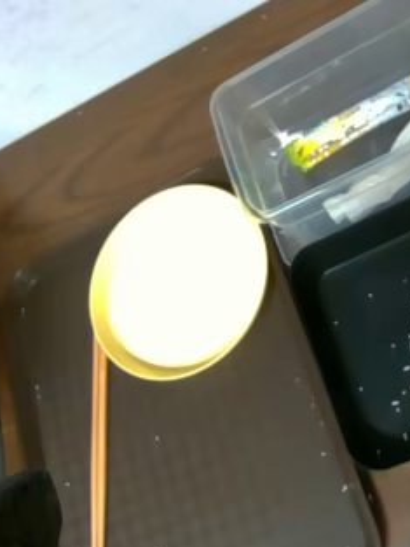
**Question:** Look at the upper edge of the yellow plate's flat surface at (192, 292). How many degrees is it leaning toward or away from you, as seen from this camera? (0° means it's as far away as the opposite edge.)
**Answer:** Away by 17 degrees.

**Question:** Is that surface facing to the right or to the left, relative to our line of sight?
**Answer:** Left.

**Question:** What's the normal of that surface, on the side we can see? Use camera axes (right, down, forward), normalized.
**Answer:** x=-0.50, y=-0.29, z=-0.81

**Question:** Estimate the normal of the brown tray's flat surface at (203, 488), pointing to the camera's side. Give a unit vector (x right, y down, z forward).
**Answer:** x=-0.50, y=-0.30, z=-0.81

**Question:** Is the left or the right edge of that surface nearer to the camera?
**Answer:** Right.

